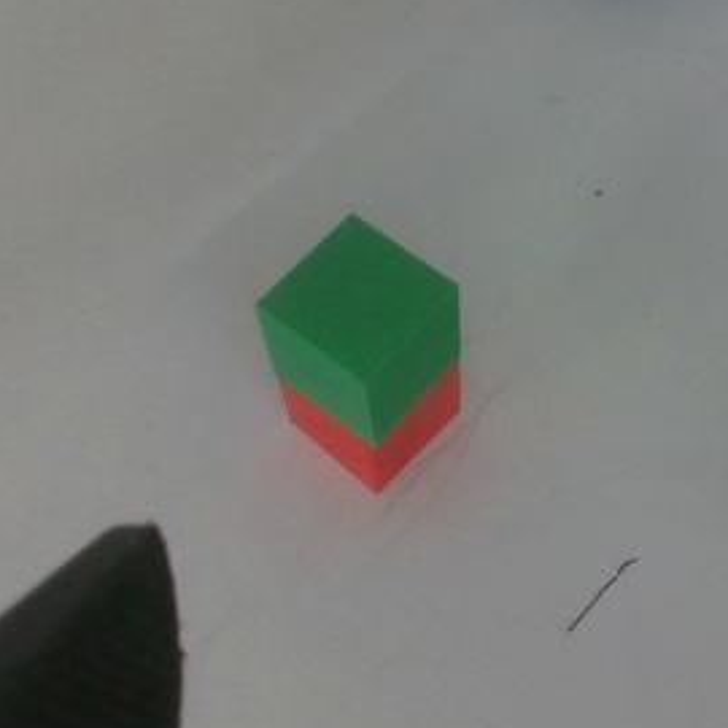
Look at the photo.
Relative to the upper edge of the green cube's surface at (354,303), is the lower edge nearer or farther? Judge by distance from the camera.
nearer
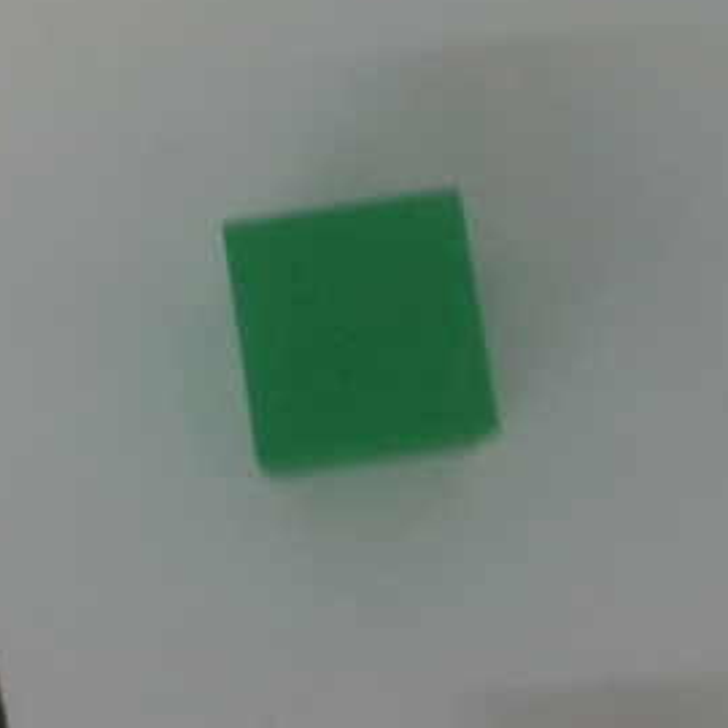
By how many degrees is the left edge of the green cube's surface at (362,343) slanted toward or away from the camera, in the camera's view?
0°
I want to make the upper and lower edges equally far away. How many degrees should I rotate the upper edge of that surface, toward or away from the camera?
turn it 7° toward the camera
